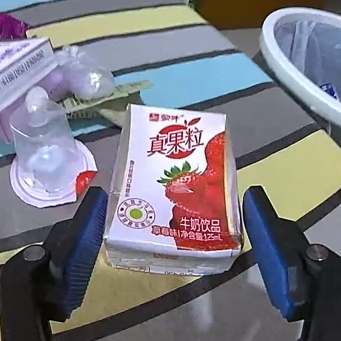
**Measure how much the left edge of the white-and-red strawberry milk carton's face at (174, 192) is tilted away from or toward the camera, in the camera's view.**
toward by 6 deg

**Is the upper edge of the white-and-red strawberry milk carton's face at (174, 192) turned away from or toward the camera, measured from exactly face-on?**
away

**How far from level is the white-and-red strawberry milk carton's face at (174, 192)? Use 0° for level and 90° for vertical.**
4 deg

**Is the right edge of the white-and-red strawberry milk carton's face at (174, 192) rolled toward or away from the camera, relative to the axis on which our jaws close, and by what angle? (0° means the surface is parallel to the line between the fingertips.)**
away by 5 deg

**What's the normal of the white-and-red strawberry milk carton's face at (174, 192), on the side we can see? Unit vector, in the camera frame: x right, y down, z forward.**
[0.08, -0.54, -0.84]

